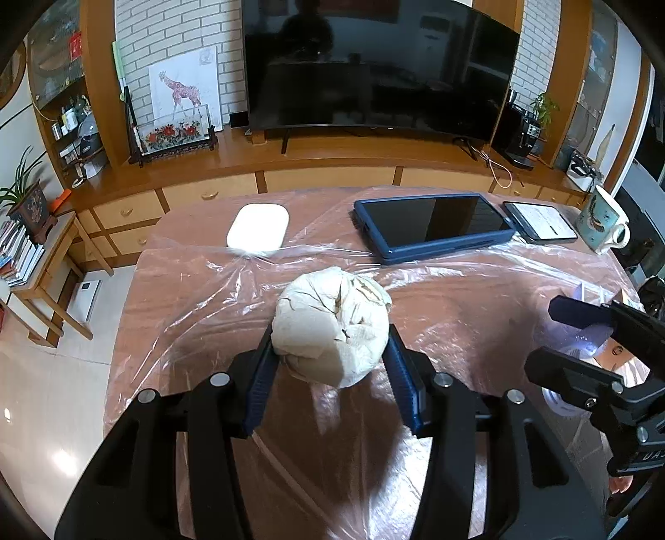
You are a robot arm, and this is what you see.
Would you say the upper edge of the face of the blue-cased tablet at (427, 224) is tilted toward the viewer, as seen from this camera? no
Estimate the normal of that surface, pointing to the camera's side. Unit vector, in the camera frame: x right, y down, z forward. (0.05, -0.63, -0.77)
